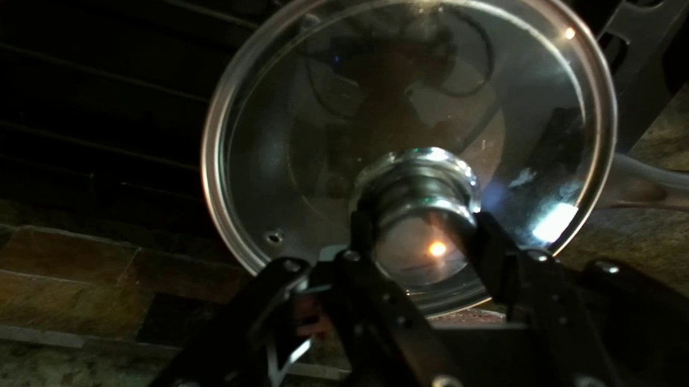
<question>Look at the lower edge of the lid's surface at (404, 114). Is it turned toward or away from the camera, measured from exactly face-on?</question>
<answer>Away</answer>
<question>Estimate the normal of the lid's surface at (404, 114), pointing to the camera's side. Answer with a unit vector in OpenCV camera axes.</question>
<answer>(0.05, 0.54, -0.84)</answer>
